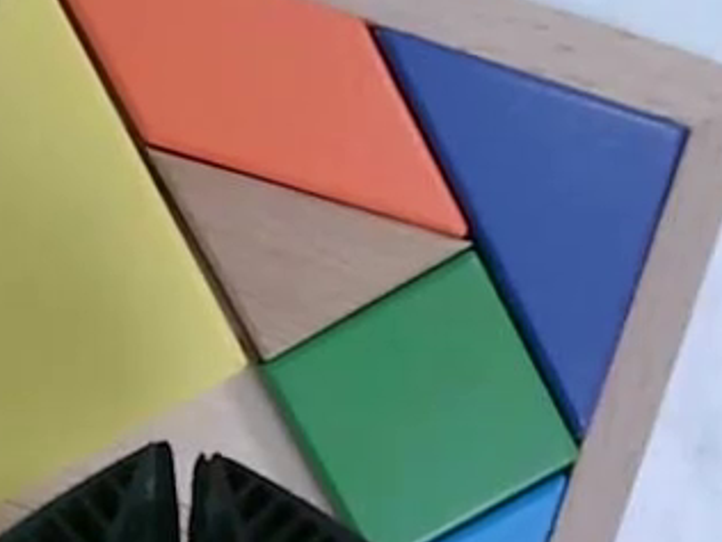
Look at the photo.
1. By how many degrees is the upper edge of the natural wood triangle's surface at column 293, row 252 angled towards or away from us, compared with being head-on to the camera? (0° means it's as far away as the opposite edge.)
3 degrees away from us
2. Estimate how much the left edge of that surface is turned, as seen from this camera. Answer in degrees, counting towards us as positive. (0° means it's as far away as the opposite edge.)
6
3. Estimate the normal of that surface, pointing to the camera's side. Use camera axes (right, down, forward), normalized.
x=0.17, y=-0.03, z=-0.99
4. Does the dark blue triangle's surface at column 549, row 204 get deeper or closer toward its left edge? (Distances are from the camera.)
Closer
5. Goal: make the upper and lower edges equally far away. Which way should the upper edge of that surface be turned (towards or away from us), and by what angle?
Turn it 5 degrees towards us
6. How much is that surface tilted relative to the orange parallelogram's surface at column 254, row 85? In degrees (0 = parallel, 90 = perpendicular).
2 degrees
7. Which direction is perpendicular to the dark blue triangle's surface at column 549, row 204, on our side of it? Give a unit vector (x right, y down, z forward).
x=0.19, y=-0.03, z=-0.98
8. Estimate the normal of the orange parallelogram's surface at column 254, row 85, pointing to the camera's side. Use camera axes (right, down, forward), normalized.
x=0.17, y=-0.02, z=-0.99
